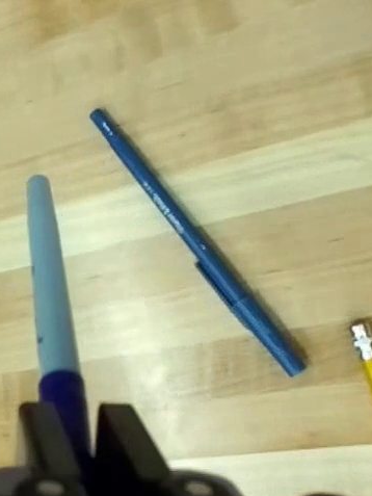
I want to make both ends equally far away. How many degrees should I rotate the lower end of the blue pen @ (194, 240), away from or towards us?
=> Turn it 12° away from us
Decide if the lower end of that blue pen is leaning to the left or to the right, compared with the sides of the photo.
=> Right
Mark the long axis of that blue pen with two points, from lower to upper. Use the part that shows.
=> (297, 373) and (94, 110)
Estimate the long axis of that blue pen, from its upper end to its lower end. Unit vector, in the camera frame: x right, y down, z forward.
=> x=0.59, y=0.78, z=-0.19
